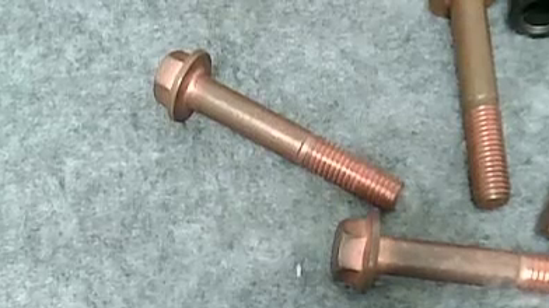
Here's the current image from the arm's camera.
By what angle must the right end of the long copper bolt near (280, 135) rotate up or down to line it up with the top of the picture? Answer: Turn it 29° up.
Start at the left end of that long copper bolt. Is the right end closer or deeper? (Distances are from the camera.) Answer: Closer.
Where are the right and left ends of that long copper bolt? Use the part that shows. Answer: (396, 199) and (158, 68)
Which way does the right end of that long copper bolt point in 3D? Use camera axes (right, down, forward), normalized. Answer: [0.86, 0.46, -0.21]
